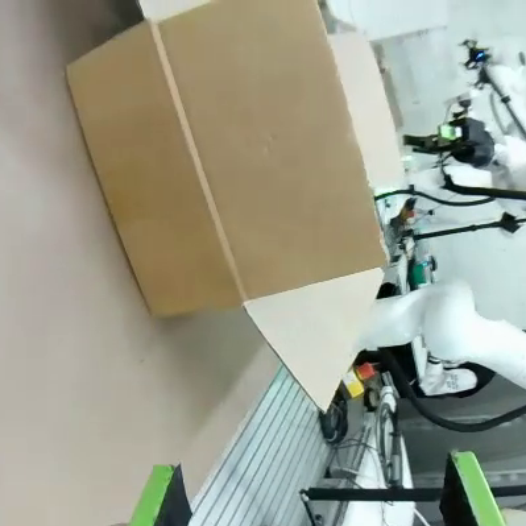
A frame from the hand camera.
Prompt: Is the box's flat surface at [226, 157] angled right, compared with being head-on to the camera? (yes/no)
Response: No.

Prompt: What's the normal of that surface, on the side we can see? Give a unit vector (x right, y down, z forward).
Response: (-0.23, 0.33, -0.92)

